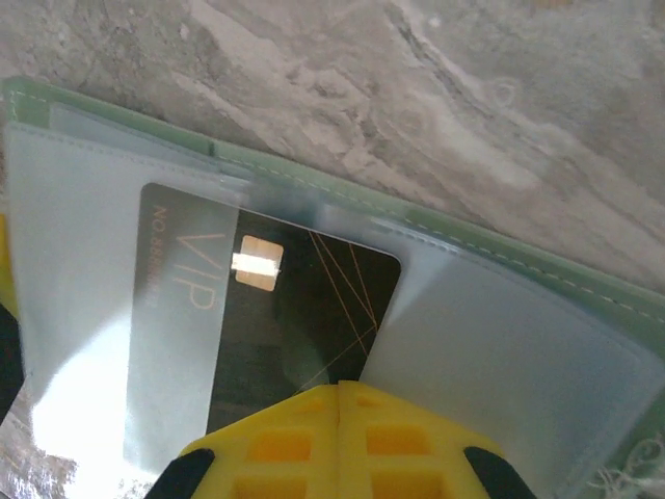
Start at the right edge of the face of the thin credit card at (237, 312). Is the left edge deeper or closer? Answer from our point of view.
Deeper
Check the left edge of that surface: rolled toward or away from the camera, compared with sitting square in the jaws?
Away from the camera
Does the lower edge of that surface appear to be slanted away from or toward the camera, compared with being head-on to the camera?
Away from the camera
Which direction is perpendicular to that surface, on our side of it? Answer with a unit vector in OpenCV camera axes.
(-0.30, 0.31, -0.90)
